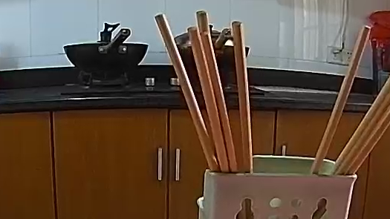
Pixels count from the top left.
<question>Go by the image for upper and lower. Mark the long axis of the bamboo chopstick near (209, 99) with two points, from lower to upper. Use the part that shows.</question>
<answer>(224, 171) and (192, 26)</answer>
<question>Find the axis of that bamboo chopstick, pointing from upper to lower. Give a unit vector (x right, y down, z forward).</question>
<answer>[0.20, 0.87, 0.44]</answer>
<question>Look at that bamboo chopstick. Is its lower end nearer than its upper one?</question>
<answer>no</answer>
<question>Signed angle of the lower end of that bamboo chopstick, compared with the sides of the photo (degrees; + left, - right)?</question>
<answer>-13</answer>
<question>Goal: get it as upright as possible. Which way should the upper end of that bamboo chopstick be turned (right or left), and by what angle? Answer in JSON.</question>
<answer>{"turn": "right", "degrees": 14}</answer>
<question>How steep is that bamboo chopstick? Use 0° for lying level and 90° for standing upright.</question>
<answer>64°</answer>
